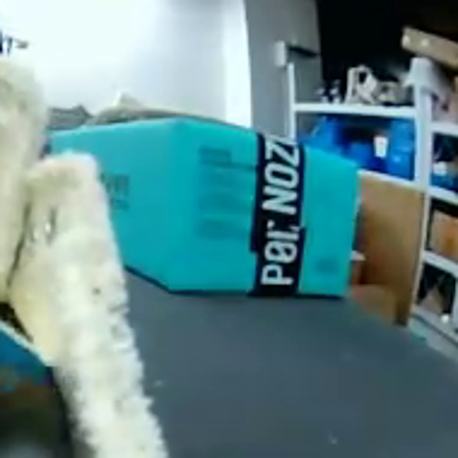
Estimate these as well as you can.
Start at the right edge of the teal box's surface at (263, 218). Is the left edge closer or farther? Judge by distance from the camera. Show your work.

Normal (right, down, forward): [0.58, 0.17, -0.80]
Result: closer

